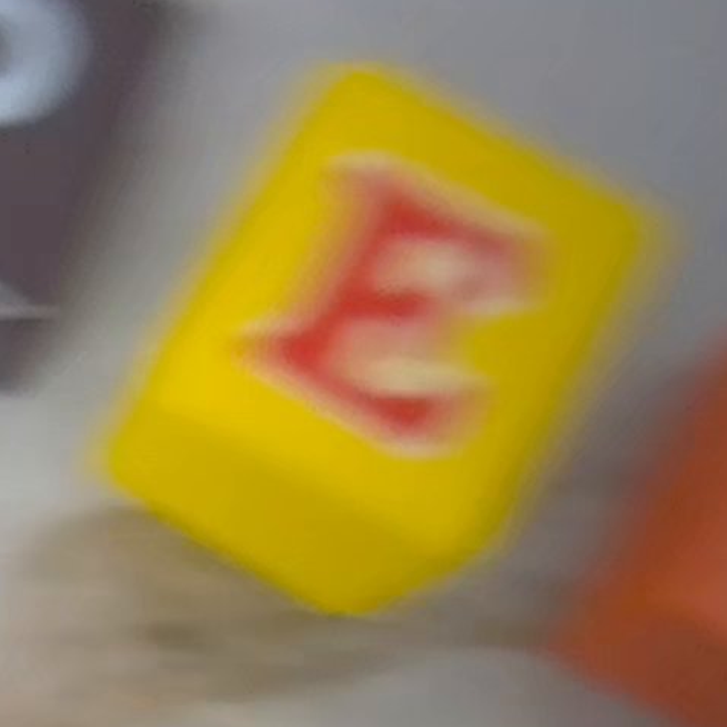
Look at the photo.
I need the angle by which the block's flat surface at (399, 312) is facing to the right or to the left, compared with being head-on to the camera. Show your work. Normal (right, down, forward): [0.40, -0.36, -0.84]
Result: 27° right
